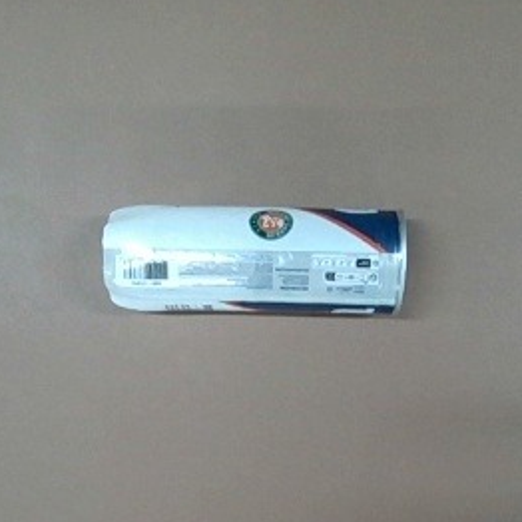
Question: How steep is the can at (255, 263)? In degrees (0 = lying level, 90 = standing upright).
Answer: 1 deg.

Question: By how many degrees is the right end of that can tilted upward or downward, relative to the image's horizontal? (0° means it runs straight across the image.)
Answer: 1 deg down.

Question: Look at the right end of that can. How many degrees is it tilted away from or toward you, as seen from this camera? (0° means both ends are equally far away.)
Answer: 3 deg toward.

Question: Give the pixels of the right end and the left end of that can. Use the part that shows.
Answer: (406, 266) and (103, 260)

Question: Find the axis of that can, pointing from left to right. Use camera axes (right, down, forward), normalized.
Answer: [1.00, 0.02, -0.05]

